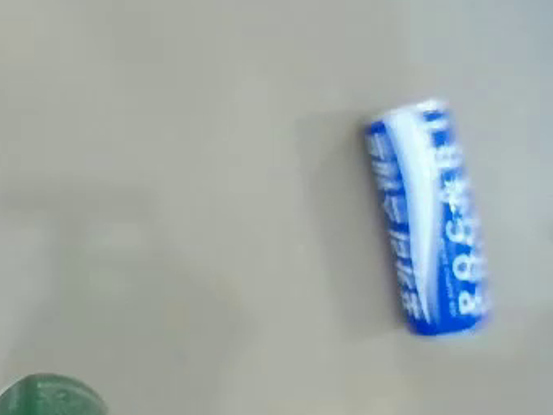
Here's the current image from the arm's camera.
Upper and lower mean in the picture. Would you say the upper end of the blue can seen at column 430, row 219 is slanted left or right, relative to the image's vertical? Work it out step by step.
Ends: upper column 400, row 106; lower column 449, row 333
Result: Left.
